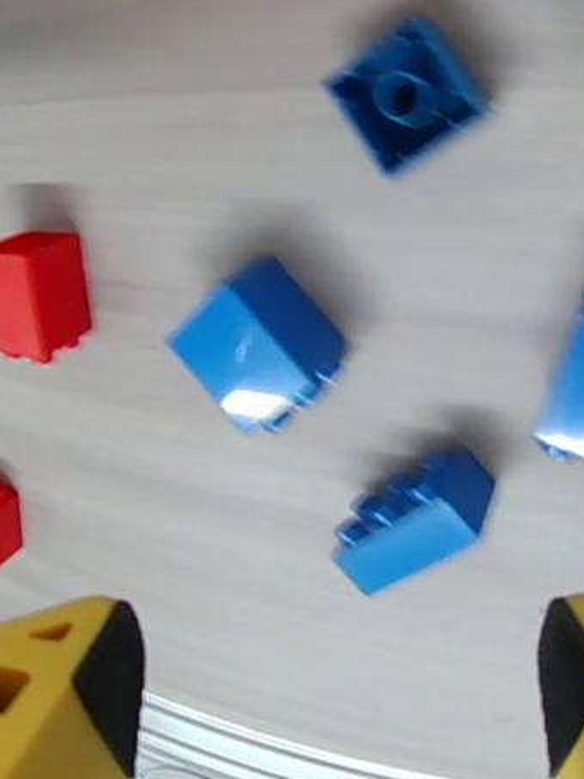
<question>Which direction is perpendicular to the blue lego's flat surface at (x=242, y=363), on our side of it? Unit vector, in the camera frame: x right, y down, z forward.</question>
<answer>(-0.40, 0.40, -0.83)</answer>
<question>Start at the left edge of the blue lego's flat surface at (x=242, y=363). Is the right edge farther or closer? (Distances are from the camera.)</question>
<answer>closer</answer>
